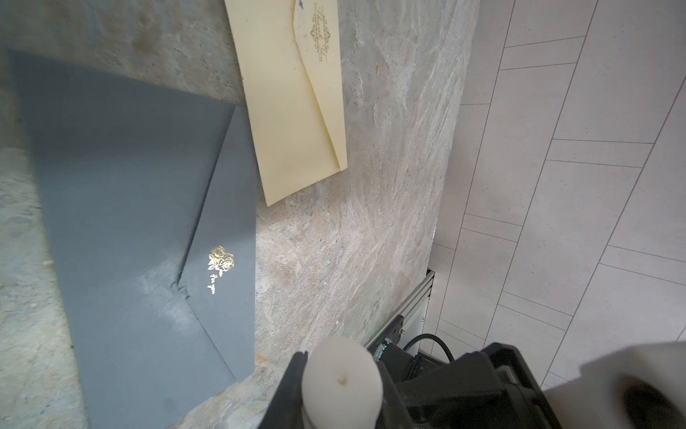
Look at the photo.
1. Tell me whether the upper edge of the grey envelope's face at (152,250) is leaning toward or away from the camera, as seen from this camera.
Toward.
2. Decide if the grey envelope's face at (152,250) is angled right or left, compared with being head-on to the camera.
Right.
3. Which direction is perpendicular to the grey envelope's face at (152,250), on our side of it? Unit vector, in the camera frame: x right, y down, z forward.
x=0.77, y=0.23, z=-0.59
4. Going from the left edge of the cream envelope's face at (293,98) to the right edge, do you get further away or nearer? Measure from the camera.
Further away.
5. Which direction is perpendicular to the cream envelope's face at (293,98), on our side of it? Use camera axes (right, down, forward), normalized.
x=0.78, y=0.24, z=-0.58
